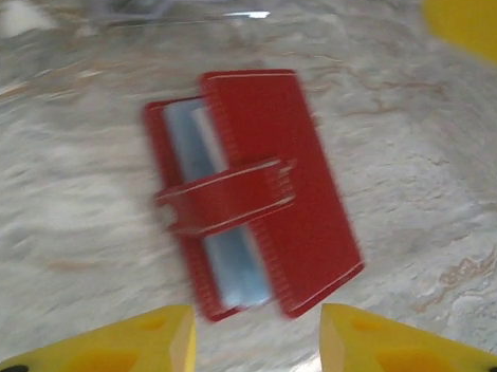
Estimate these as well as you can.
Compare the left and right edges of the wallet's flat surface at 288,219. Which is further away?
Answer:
right
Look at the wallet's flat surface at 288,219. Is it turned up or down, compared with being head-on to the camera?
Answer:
up
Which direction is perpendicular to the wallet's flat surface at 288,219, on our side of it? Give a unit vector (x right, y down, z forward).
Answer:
(0.64, -0.26, -0.73)
